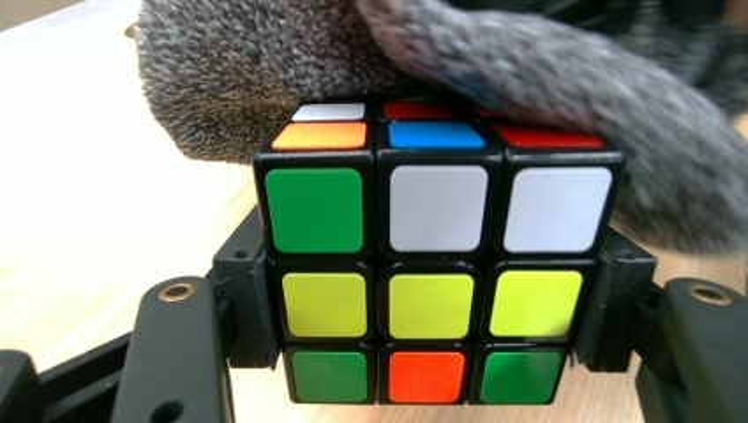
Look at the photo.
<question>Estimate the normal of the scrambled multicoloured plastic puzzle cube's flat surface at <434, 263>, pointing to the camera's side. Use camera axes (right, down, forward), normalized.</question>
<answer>[-0.03, 0.42, -0.91]</answer>
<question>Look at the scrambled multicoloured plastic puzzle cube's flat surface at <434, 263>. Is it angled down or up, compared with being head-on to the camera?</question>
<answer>Down.</answer>
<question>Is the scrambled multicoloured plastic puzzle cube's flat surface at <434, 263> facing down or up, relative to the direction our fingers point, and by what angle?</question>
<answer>7 degrees down.</answer>
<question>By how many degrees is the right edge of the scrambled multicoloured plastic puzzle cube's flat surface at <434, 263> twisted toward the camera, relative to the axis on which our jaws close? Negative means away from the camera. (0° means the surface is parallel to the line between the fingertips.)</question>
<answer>2</answer>
